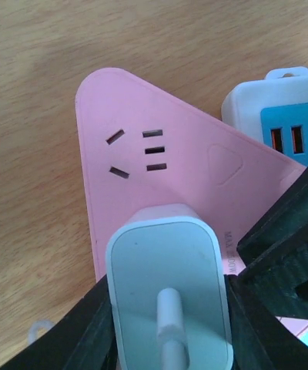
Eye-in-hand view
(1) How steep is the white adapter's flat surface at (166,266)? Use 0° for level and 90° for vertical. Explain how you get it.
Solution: Normal (right, down, forward): [-0.03, 0.00, -1.00]
Up: [0.25, -0.02, -0.97]
Result: 16 deg
